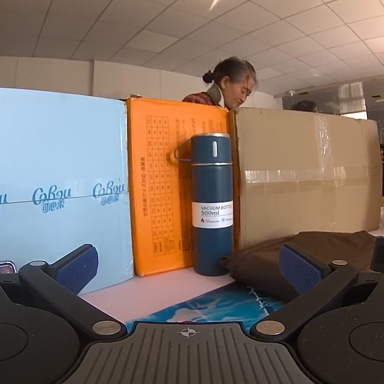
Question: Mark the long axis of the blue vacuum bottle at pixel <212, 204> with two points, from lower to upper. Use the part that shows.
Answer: <213, 275> and <209, 133>

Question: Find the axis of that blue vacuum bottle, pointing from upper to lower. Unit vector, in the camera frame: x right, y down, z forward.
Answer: (0.03, 1.00, 0.08)

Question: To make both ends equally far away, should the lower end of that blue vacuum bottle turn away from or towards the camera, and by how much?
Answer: turn it 8 degrees towards the camera

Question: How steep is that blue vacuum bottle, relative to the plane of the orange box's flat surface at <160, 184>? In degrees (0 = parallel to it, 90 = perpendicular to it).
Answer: 2 degrees

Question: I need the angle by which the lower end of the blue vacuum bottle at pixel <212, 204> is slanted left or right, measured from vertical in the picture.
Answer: 2 degrees right

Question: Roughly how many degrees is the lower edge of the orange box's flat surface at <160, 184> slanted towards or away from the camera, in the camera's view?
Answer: 0 degrees

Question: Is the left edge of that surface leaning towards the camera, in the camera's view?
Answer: yes

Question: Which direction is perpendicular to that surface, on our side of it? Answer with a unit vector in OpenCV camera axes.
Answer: (0.54, 0.02, -0.84)

